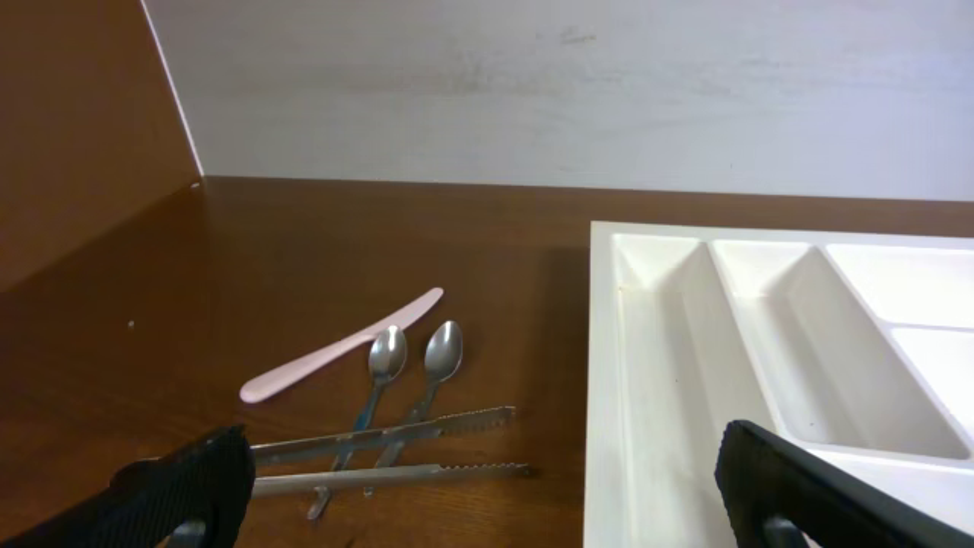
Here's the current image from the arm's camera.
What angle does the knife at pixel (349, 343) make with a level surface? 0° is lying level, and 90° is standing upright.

0°

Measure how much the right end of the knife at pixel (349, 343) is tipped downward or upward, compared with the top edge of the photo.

upward by 26°

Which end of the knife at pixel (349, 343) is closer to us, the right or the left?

the left end

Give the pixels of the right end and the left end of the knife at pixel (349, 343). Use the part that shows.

(445, 296) and (240, 397)

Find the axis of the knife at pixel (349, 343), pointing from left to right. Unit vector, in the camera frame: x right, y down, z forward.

x=0.77, y=-0.38, z=0.52

